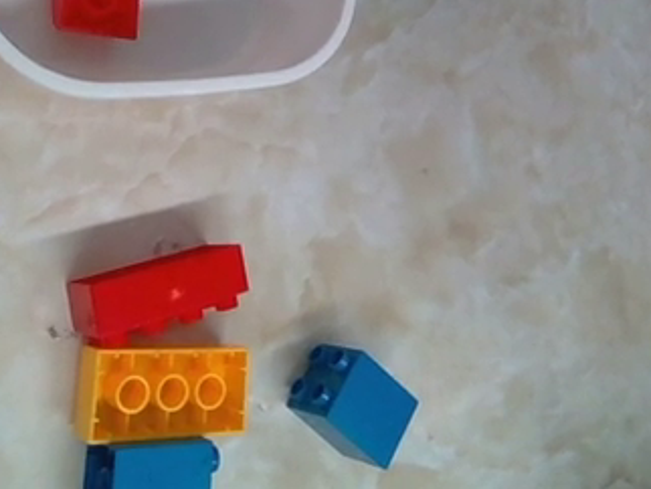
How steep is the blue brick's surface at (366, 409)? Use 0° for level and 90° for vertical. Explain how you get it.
Normal (right, down, forward): x=0.54, y=-0.02, z=-0.84
Up: x=0.56, y=-0.01, z=-0.83
Result: 1 degree
